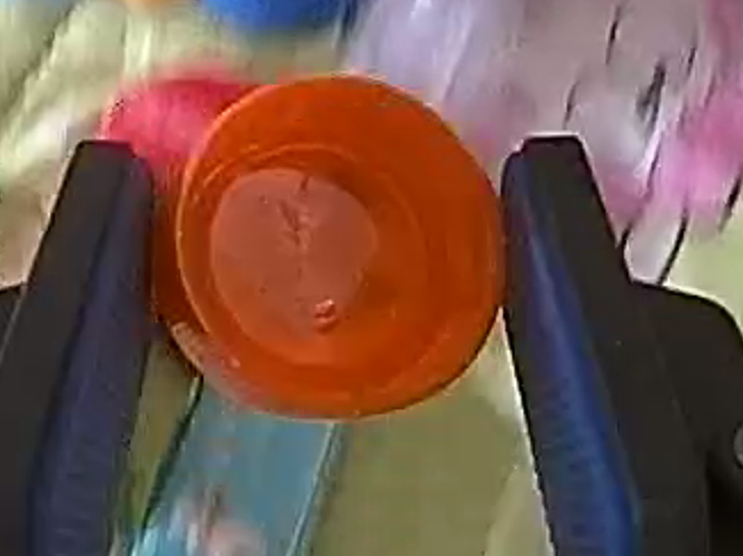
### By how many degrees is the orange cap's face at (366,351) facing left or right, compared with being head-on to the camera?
4° left

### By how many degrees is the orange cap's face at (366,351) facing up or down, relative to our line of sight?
5° up

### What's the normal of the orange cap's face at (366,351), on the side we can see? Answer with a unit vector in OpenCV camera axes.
[-0.08, -0.13, -0.99]

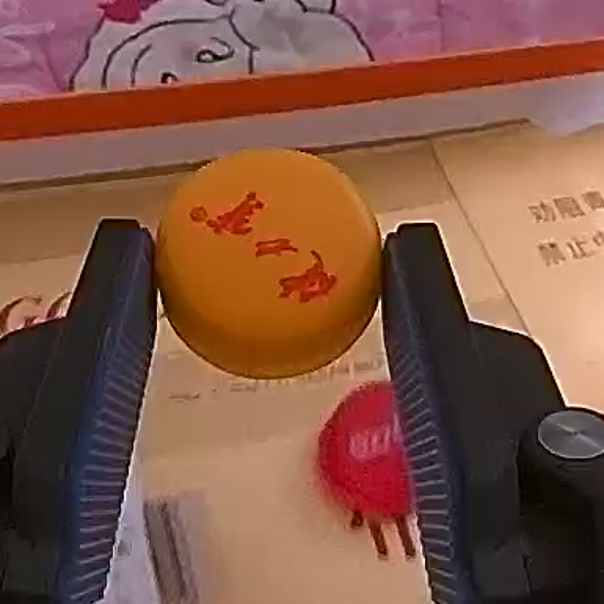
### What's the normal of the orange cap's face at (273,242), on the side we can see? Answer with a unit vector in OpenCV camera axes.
[0.06, -0.37, -0.93]

